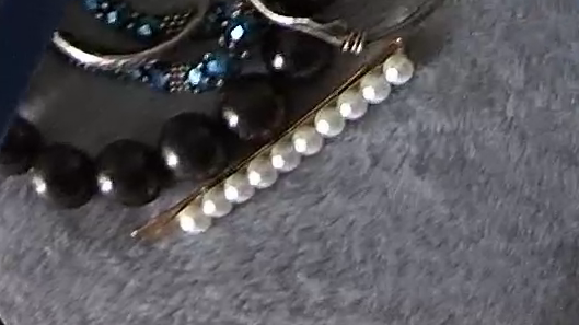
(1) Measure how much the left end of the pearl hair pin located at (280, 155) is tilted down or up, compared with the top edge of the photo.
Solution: down by 36 degrees
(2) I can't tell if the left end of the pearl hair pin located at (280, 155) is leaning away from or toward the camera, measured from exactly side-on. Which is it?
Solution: away from the camera
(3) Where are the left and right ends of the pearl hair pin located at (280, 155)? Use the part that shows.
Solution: (141, 247) and (411, 51)
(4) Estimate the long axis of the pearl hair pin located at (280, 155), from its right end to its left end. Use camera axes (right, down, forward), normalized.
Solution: (-0.77, 0.62, 0.14)
